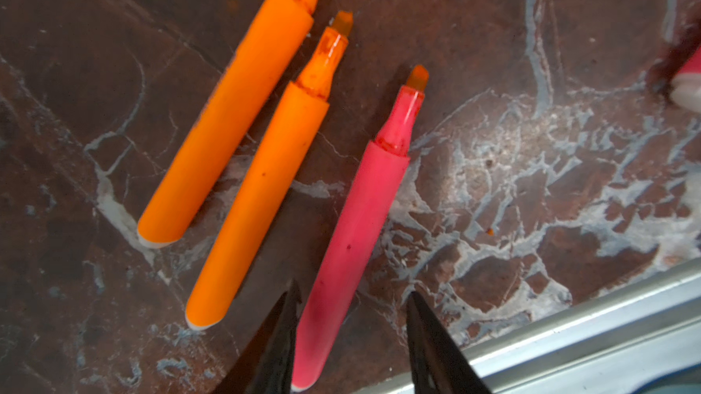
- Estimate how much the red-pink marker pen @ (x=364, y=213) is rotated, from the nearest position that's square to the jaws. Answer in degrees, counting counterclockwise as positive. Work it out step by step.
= Ends: upper (x=423, y=66); lower (x=294, y=391)
Axis, lower to upper (right, down, forward): x=0.36, y=-0.88, z=-0.32
Fingers: x=-0.01, y=-0.57, z=0.82
Result: -22
